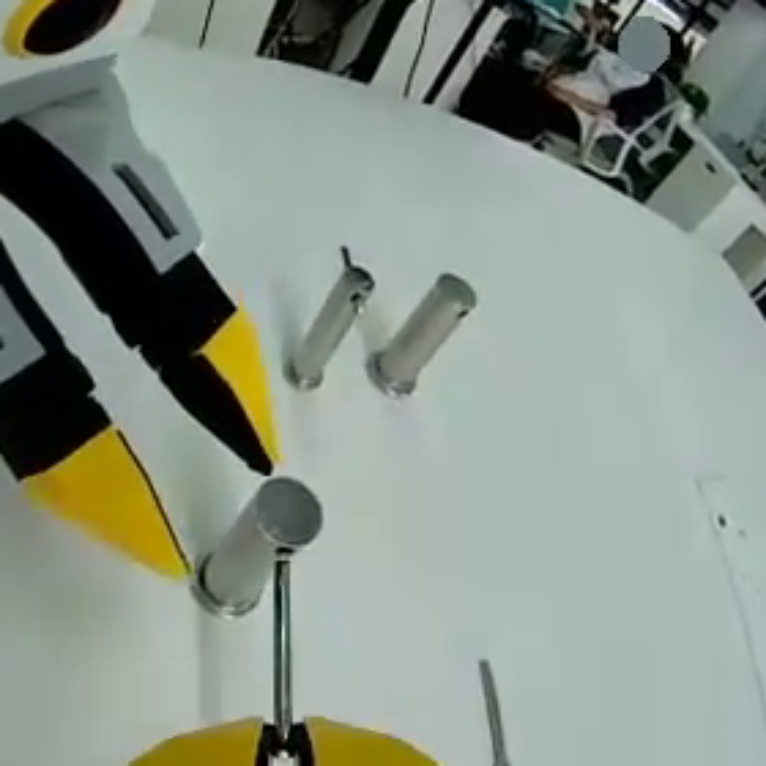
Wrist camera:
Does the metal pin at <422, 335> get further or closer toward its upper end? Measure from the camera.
Closer
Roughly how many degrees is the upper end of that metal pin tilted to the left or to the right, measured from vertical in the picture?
Right by 38°
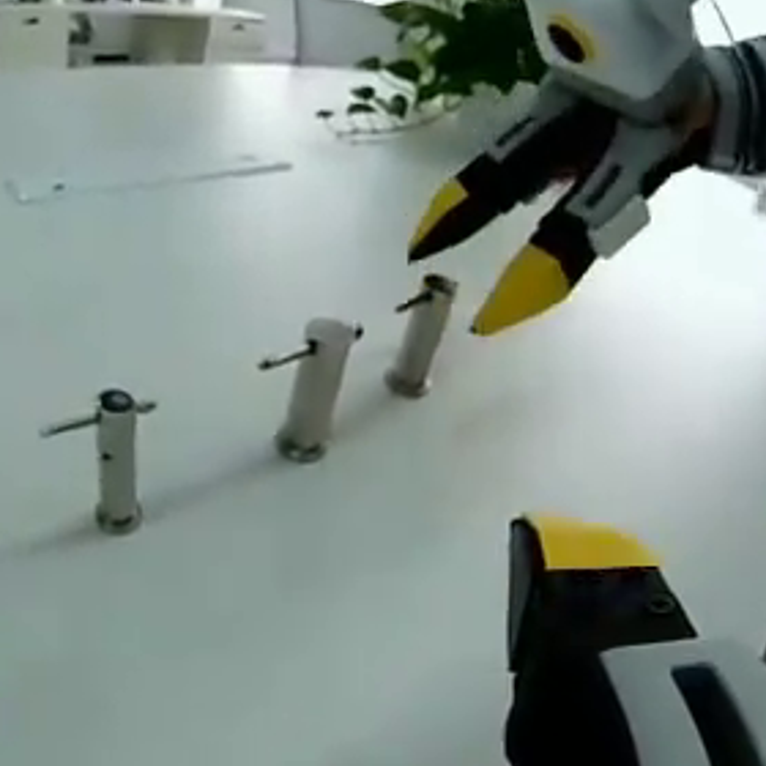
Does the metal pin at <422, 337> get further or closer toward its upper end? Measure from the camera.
Closer
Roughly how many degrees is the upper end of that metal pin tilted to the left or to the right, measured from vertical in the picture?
Right by 18°
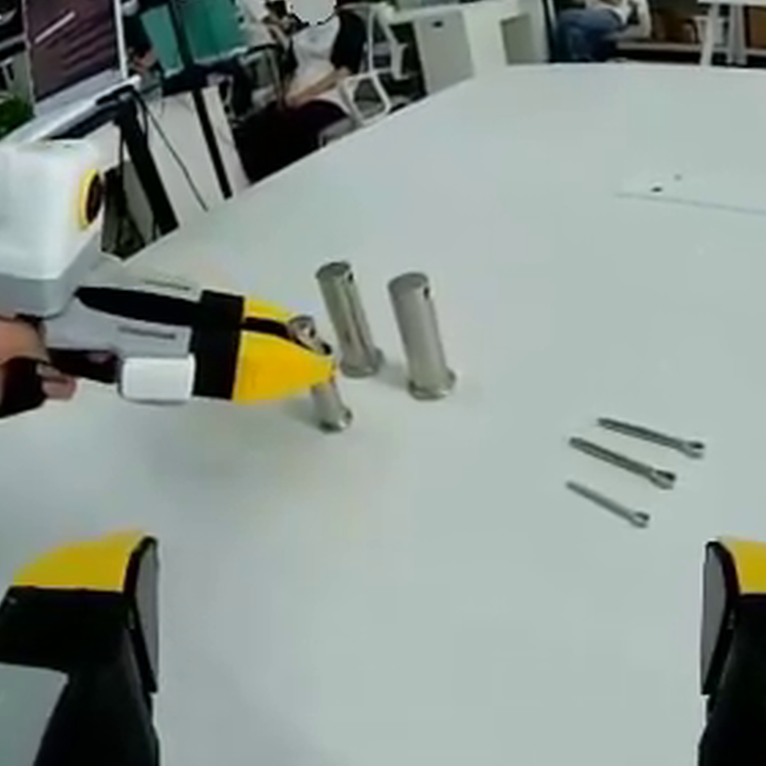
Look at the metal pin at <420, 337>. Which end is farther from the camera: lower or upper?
Lower
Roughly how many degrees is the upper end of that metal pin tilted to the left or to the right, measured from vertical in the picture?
Left by 14°
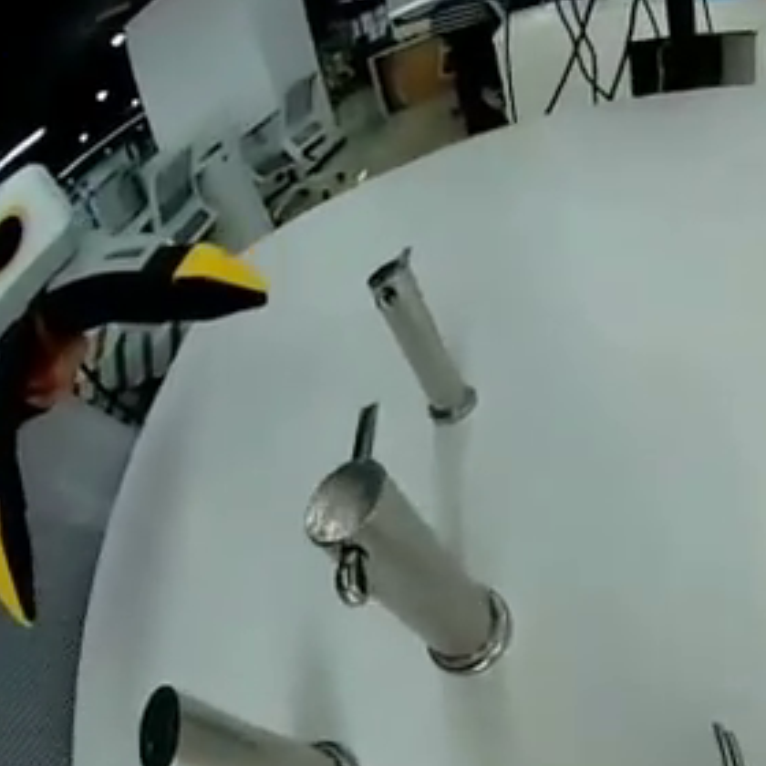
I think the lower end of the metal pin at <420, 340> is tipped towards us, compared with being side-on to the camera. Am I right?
No
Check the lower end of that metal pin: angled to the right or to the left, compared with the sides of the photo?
Right
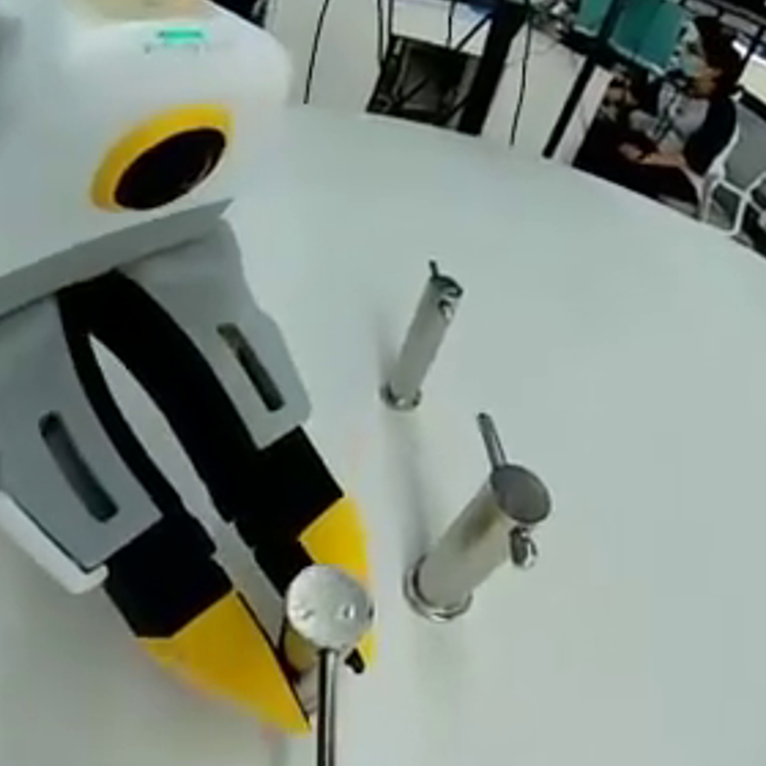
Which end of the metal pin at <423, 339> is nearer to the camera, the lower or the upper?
Upper
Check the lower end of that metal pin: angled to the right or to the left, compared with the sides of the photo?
Left
